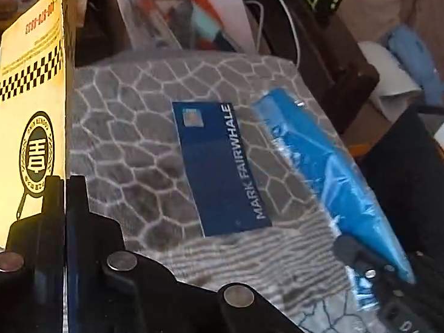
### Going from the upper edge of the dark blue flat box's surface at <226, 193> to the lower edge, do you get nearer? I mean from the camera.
Yes

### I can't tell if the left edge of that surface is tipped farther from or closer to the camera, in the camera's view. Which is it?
Closer

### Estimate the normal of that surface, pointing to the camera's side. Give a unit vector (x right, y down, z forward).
(0.40, -0.51, -0.76)

